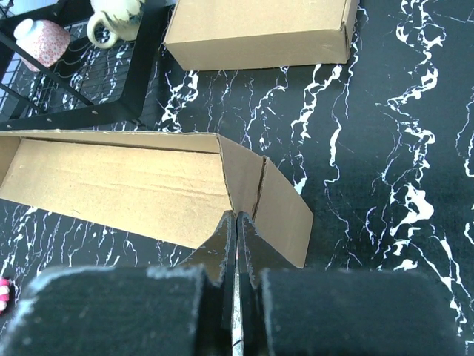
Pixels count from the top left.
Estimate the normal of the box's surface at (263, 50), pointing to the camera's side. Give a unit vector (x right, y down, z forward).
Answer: [-0.25, 0.93, -0.26]
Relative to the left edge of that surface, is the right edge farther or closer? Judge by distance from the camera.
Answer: Closer
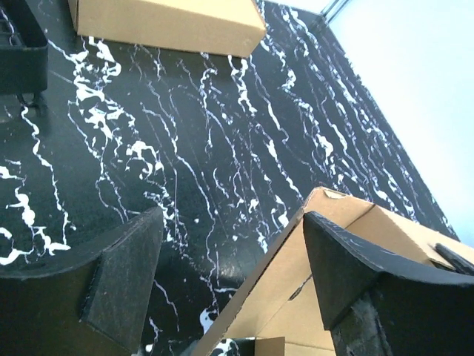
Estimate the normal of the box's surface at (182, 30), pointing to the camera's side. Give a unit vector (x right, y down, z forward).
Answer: [0.36, 0.88, -0.30]
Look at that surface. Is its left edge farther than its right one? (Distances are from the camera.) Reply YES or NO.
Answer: NO
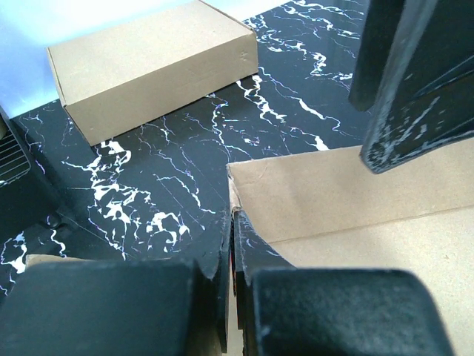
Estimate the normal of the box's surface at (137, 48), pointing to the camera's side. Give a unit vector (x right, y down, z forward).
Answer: [-0.11, -0.63, -0.77]
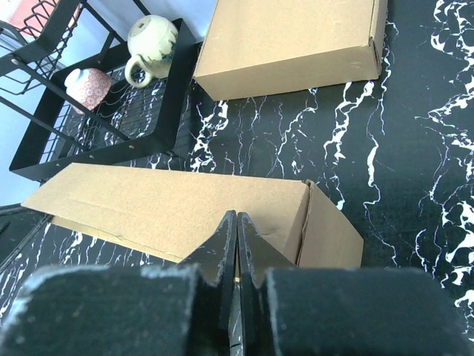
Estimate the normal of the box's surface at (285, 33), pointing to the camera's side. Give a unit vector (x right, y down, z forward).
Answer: [-0.50, -0.35, -0.79]
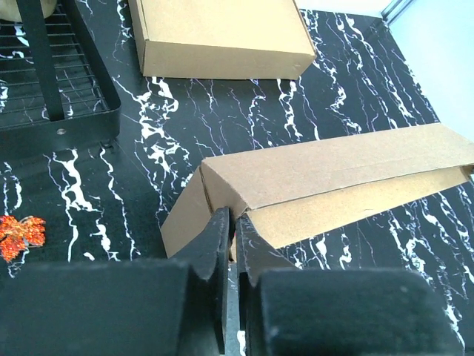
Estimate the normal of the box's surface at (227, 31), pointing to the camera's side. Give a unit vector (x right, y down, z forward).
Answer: [0.36, -0.35, -0.87]
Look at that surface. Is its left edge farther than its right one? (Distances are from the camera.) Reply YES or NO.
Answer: NO
